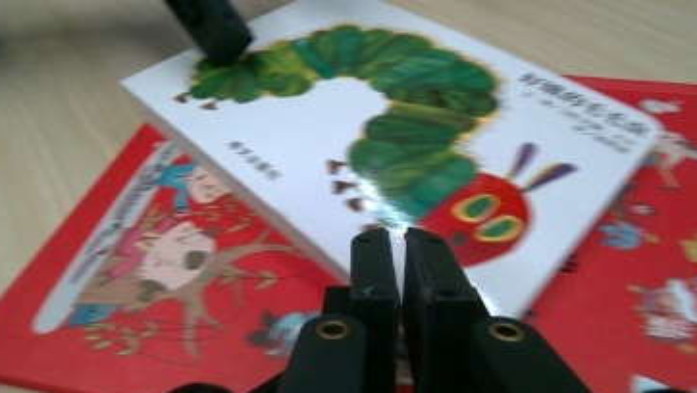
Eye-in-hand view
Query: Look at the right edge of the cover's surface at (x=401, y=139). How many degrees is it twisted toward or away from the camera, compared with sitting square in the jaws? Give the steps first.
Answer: Normal (right, down, forward): x=-0.03, y=-0.65, z=-0.76
Line between the fingertips: x=1.00, y=0.01, z=-0.01
Result: Toward the camera by 2°.
